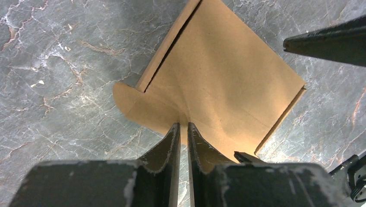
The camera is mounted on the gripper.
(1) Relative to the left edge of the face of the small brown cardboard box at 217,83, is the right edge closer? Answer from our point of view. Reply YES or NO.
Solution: NO
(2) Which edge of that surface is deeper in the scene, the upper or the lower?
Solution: The lower edge
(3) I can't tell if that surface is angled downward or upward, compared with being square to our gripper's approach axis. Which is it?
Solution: Upward
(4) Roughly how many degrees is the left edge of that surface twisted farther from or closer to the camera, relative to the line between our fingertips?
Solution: Closer to the camera by 13 degrees
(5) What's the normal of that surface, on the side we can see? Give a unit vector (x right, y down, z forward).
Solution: [0.22, 0.30, -0.93]
